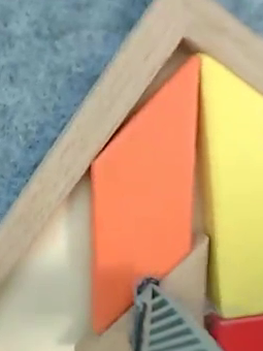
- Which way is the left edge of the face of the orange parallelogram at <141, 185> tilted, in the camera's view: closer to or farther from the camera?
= Closer to the camera
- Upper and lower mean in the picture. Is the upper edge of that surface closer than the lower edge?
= Yes
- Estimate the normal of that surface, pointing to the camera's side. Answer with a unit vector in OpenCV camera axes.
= [0.17, 0.16, -0.97]
